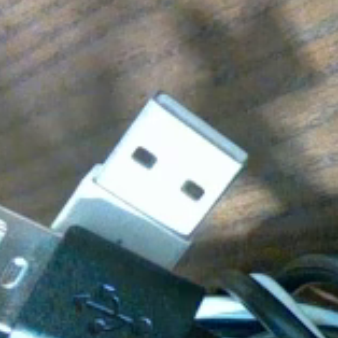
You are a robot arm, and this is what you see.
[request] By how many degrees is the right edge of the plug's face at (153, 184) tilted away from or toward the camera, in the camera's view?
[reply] toward by 13°
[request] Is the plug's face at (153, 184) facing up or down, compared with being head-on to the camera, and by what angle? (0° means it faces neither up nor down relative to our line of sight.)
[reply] down by 7°
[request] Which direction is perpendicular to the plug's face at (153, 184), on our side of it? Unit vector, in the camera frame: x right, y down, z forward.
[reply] [-0.20, 0.10, -0.97]
